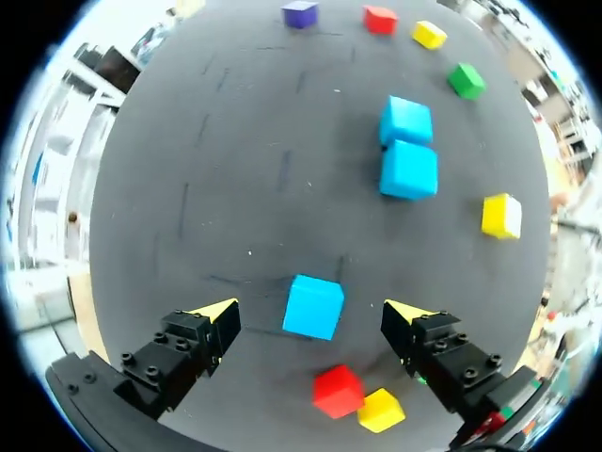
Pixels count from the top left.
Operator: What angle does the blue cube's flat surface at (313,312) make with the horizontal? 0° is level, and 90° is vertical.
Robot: 2°
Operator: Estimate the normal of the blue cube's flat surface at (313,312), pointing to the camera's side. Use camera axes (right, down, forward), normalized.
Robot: [-0.09, -0.09, -0.99]
